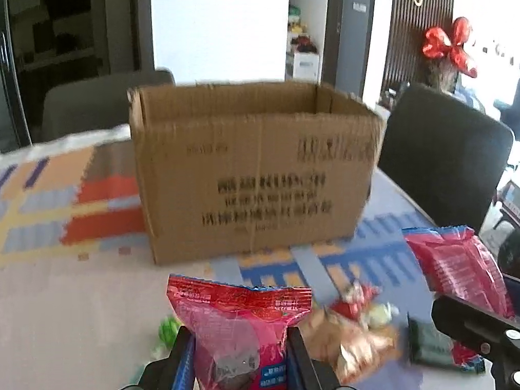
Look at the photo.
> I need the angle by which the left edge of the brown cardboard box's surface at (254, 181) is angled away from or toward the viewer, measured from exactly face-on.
Toward the viewer by 18°
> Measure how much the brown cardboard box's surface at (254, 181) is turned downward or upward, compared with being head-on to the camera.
Downward by 32°
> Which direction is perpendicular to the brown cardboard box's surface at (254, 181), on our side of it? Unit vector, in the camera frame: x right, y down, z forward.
x=0.28, y=0.54, z=-0.79
